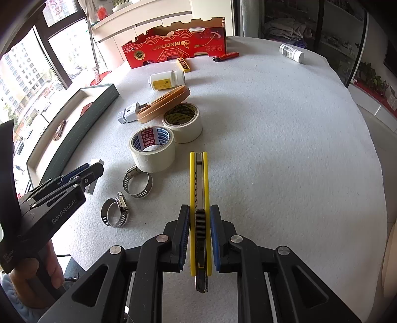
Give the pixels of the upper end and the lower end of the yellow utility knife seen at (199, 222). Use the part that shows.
(199, 151) and (200, 293)
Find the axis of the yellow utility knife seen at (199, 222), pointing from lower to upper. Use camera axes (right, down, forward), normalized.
[0.00, -0.86, 0.51]
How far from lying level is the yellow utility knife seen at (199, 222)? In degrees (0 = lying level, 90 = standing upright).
1 degree
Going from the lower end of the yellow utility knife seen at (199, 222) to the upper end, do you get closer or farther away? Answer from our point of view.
farther away
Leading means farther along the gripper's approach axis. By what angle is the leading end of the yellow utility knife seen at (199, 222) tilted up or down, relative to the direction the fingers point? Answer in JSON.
{"direction": "up", "degrees": 47}
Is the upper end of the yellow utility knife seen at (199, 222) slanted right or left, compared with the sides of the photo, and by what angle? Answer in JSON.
{"direction": "left", "degrees": 1}
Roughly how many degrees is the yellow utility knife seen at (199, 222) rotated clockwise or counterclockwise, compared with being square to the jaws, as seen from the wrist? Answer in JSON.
{"direction": "counterclockwise", "degrees": 1}
